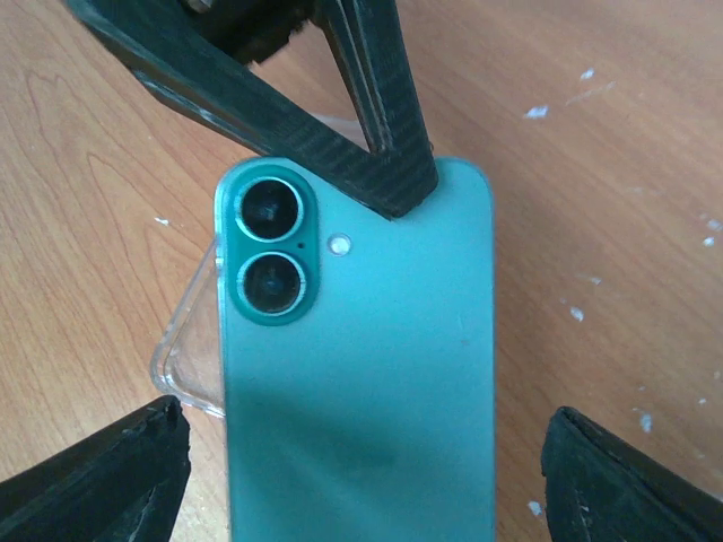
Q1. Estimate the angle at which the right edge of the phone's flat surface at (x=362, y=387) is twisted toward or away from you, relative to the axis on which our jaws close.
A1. away by 7 degrees

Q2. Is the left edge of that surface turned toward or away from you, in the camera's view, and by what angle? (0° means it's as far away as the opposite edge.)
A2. toward by 6 degrees

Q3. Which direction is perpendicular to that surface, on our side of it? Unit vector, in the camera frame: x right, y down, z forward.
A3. (0.10, -0.03, -0.99)

